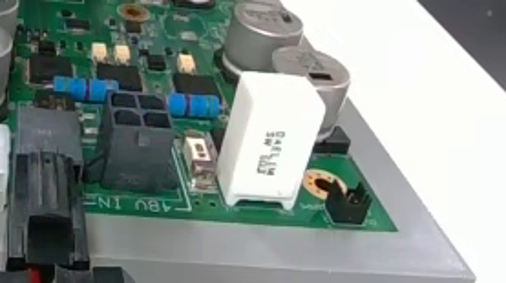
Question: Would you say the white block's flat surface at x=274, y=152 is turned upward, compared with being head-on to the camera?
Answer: no

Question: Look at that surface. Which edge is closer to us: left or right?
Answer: left

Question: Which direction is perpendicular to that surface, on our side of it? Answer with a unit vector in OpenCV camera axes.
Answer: x=0.26, y=0.58, z=-0.77

